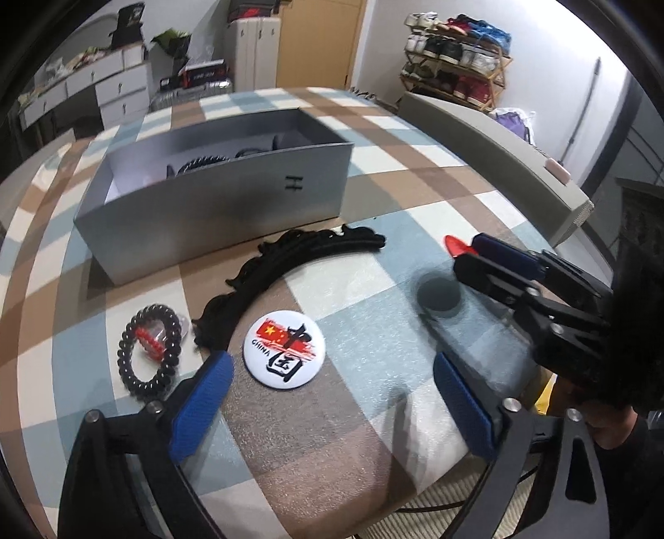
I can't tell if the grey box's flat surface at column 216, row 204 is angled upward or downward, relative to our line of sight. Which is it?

down

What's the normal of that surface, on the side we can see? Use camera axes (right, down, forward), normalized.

(0.47, 0.72, -0.51)

